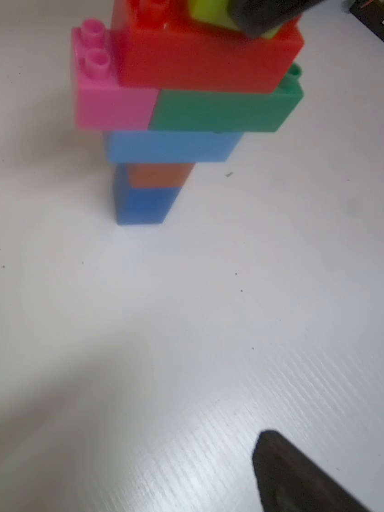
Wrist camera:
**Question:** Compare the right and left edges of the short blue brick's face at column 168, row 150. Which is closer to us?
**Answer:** left

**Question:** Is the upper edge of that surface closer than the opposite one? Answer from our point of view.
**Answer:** yes

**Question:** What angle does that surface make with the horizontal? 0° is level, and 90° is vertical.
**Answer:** 88°

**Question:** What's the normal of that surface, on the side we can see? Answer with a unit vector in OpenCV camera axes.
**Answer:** x=0.26, y=0.90, z=-0.36

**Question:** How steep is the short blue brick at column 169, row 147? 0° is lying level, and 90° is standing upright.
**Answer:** 2°

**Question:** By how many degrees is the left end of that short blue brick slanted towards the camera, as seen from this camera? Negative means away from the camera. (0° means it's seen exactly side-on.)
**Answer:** 25

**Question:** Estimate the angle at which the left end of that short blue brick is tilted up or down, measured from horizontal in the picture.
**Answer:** 0°

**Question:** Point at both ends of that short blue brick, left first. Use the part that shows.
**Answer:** column 103, row 148 and column 241, row 147

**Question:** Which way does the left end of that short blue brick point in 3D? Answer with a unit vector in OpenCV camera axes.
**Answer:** x=-0.88, y=0.07, z=-0.47

